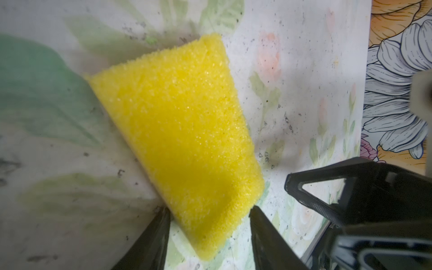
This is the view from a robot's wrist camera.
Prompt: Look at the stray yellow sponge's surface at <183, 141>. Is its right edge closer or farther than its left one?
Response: Farther

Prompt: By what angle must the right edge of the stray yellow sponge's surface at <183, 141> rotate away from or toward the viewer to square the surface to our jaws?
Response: Turn it 26° toward the viewer

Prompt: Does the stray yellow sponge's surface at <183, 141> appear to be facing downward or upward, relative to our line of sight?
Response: Down

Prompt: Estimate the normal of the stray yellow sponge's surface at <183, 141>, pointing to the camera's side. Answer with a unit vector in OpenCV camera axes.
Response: x=0.47, y=0.15, z=-0.87

